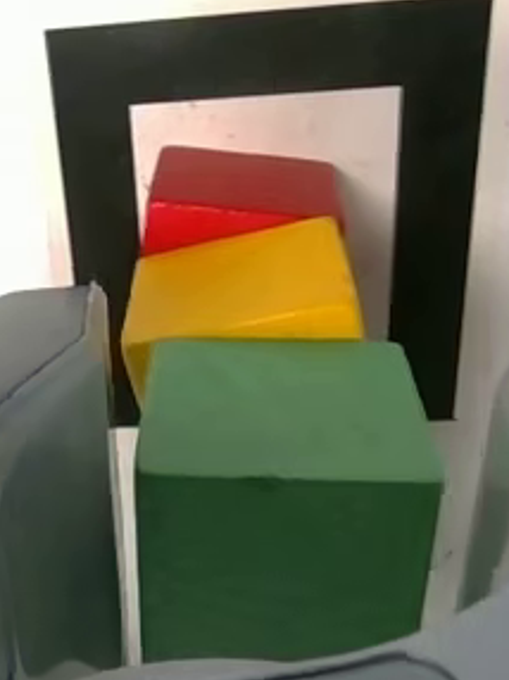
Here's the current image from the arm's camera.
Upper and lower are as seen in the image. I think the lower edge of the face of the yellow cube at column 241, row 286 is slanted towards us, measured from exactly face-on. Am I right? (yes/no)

Yes

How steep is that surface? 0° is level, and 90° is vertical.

87 degrees

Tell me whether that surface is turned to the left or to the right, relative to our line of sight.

Left

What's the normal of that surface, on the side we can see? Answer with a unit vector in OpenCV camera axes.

x=-0.17, y=-0.86, z=-0.49

